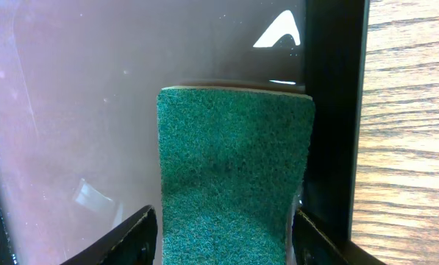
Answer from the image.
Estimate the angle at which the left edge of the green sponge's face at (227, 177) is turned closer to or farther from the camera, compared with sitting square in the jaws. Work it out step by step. Normal (right, down, forward): (-0.08, 0.21, -0.97)
Line between the fingertips: (1.00, 0.01, -0.02)
Result: 3° farther
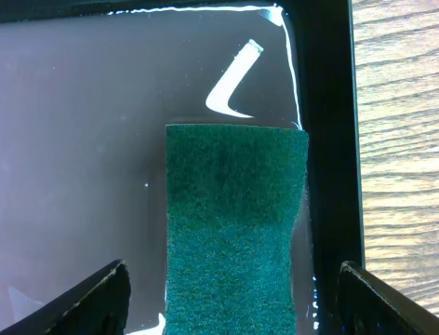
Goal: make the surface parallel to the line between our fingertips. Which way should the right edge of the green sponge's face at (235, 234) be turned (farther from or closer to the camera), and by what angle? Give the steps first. Normal (right, down, forward): (0.00, 0.10, -0.99)
Line between the fingertips: (1.00, 0.01, -0.05)
Result: Turn it 3° closer to the camera
